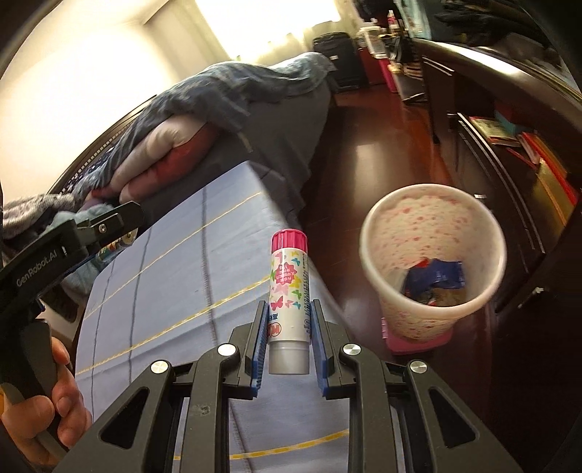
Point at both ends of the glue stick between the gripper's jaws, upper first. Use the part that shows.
(289, 229) and (288, 375)
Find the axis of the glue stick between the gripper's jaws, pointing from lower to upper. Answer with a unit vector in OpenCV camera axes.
(0.00, -0.81, 0.59)
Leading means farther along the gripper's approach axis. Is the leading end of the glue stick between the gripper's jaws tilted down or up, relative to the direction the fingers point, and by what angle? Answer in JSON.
{"direction": "up", "degrees": 43}
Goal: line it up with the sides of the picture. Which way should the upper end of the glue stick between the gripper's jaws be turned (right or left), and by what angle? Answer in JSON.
{"turn": "none", "degrees": 0}
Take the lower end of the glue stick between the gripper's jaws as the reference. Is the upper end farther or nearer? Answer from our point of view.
farther
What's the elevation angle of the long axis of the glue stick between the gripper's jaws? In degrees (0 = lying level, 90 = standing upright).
6°
